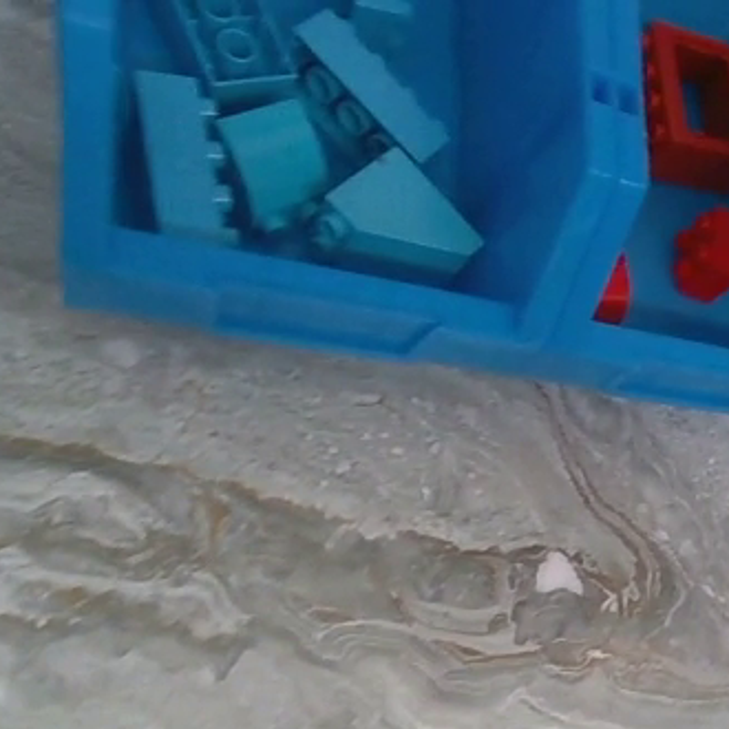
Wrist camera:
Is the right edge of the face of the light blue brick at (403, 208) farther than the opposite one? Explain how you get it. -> Normal (right, down, forward): (0.25, -0.33, -0.91)
Result: yes
